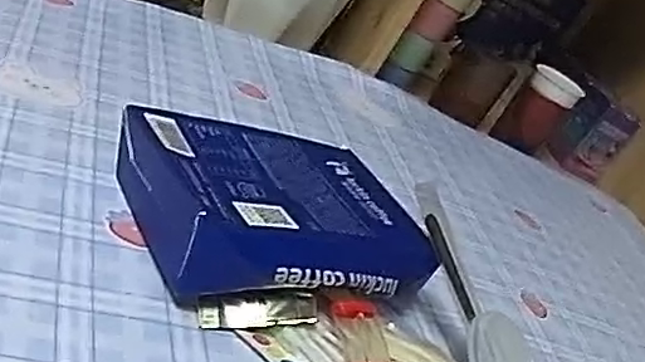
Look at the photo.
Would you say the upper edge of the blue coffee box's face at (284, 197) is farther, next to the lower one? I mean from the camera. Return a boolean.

True

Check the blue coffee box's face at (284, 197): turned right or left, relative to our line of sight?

Right.

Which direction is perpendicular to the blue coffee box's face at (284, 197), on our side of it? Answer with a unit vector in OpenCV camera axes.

x=0.44, y=-0.82, z=-0.37

